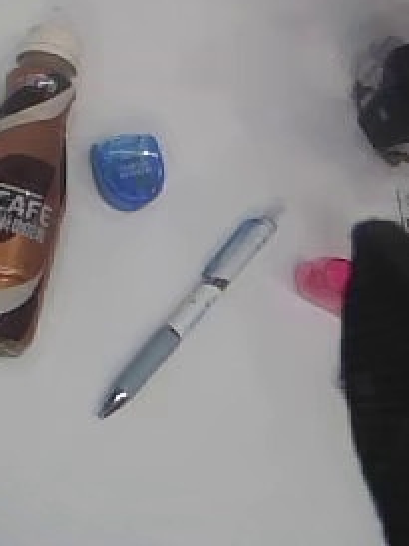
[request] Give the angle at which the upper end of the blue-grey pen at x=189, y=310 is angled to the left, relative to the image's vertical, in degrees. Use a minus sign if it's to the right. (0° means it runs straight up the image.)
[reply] -40
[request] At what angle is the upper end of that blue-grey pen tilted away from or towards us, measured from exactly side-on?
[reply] 17 degrees away.
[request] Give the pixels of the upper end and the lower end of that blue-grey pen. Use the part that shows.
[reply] x=275, y=207 and x=100, y=419
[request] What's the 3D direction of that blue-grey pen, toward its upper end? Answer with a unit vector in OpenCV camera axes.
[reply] (0.62, -0.72, 0.32)
